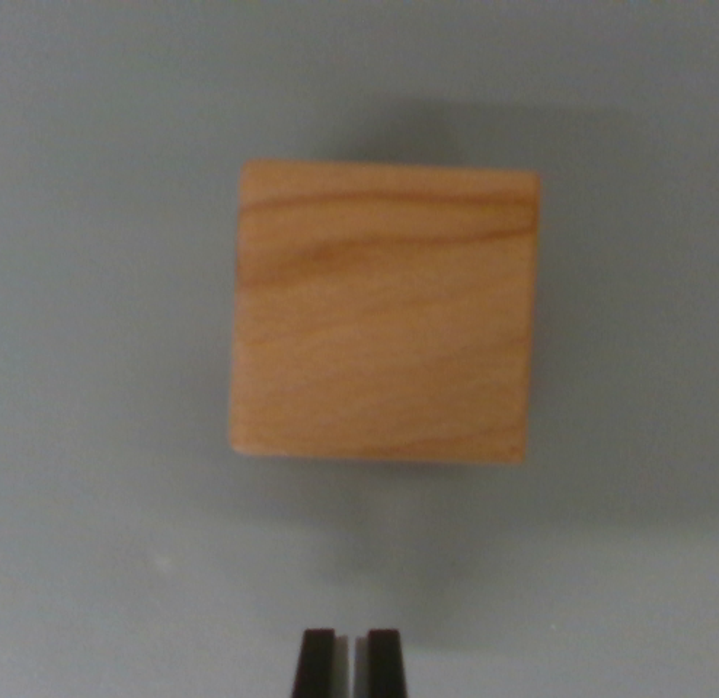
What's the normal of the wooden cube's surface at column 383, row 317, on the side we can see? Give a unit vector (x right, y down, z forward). [0.04, -0.01, -1.00]
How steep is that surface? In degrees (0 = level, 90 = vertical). 1°
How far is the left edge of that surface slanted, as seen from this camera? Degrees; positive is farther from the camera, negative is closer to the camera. -4
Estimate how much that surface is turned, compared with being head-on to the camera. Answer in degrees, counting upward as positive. 2
